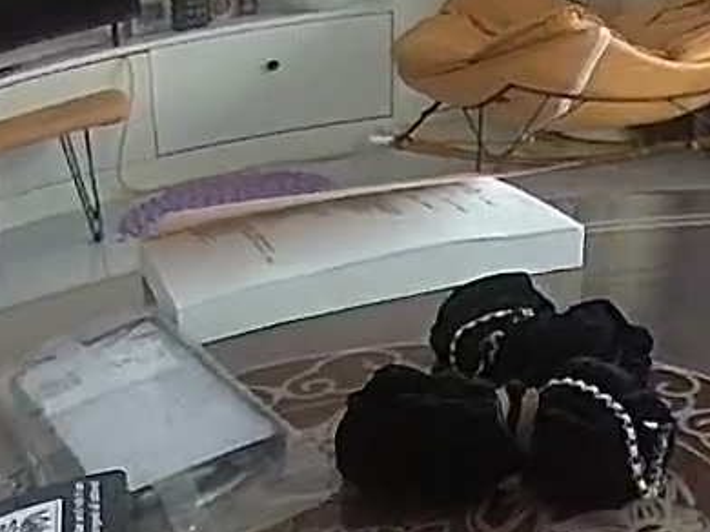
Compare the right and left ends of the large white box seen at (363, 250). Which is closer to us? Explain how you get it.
Ends: right (582, 218); left (148, 298)
Axis, left to right (right, down, forward): x=0.95, y=-0.16, z=0.26
Result: left
